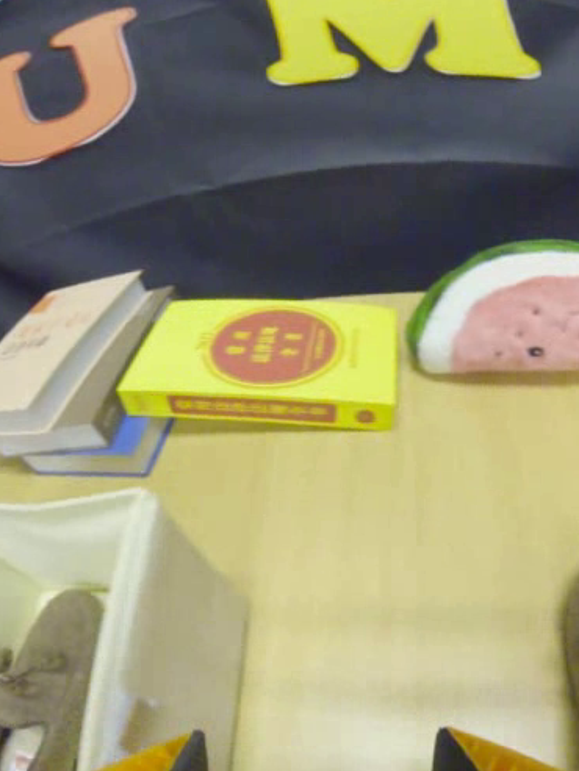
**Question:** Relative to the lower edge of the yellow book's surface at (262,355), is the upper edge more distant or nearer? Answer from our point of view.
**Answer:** More distant

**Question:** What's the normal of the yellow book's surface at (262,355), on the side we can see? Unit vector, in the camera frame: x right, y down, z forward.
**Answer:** [-0.04, -0.73, -0.69]

